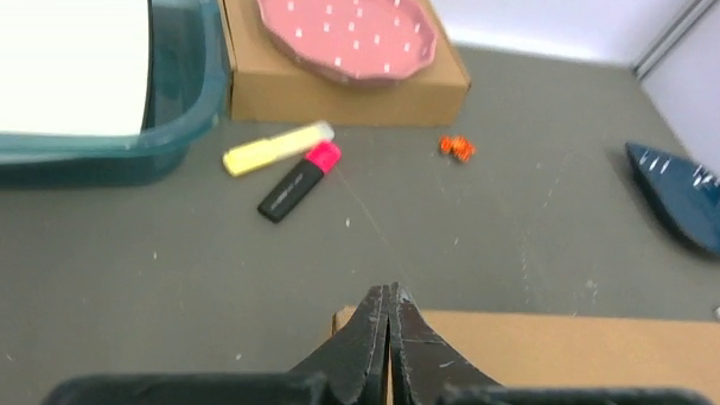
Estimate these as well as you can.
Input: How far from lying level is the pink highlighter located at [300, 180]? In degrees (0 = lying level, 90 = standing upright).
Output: 3°.
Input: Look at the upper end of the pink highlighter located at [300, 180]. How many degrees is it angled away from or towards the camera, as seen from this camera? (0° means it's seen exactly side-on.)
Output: Away from the camera by 33°.
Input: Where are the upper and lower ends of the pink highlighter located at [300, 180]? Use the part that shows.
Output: [335, 144] and [265, 217]
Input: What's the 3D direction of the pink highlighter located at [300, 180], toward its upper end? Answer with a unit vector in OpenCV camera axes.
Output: [0.51, -0.64, 0.58]
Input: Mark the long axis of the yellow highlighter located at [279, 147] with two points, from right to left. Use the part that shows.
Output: [332, 128] and [224, 166]
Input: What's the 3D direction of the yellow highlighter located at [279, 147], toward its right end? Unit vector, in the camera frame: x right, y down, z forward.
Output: [0.76, -0.36, 0.54]
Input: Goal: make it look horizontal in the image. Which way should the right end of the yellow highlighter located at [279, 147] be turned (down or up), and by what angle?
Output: Turn it down by 19°.
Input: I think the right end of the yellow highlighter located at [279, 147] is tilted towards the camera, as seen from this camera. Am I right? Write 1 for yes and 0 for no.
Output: 0
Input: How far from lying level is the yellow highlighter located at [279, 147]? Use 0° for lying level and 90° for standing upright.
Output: 0°.
